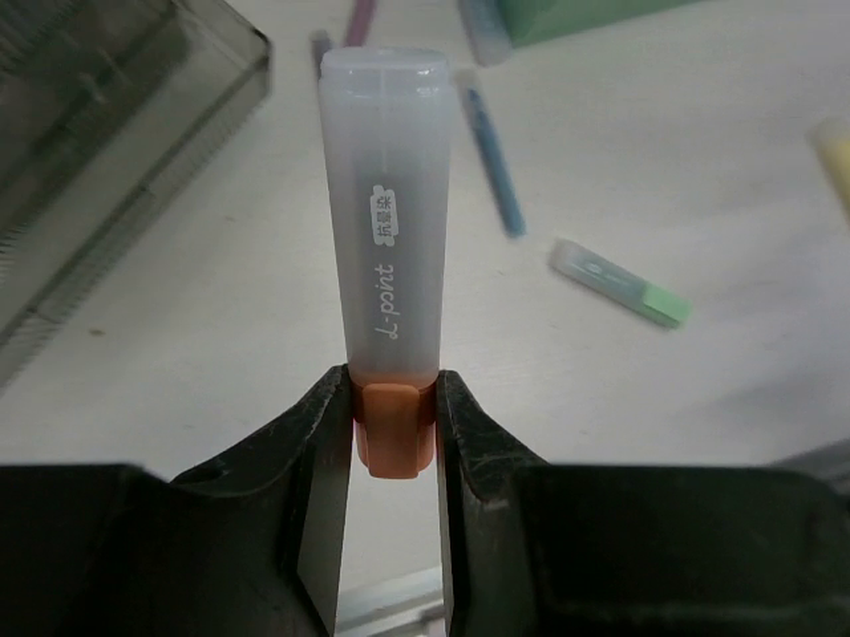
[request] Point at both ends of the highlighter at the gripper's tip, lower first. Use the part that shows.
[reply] x=400, y=477 and x=383, y=47
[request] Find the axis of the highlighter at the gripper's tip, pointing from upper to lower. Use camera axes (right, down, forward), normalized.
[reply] (0.00, 0.83, 0.56)
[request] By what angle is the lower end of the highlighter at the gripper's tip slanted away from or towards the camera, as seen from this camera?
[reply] 34° away
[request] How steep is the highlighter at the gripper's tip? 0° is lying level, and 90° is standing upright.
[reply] 30°
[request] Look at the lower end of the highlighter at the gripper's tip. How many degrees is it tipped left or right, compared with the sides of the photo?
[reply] 2° right
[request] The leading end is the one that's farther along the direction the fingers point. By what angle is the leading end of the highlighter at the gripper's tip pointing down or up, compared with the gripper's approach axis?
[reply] 74° up
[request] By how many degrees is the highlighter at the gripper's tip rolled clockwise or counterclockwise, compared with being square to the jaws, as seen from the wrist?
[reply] 0°
